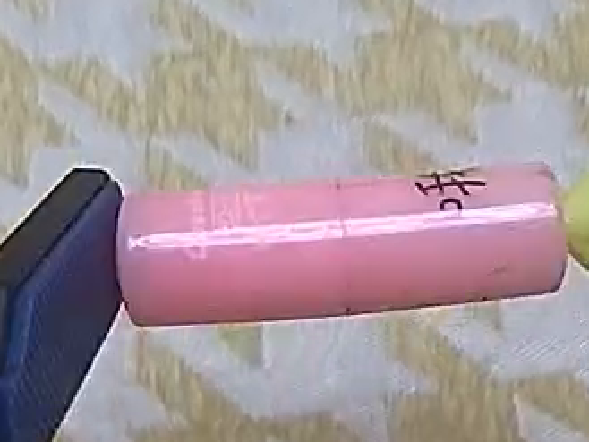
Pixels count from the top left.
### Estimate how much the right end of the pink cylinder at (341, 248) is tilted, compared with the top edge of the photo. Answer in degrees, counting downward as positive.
-7

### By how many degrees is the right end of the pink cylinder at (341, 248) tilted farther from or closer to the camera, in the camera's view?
farther from the camera by 5 degrees

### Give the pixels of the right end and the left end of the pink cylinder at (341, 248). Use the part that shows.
(563, 218) and (119, 271)

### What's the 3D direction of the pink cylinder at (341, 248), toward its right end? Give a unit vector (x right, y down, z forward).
x=0.99, y=-0.11, z=0.05

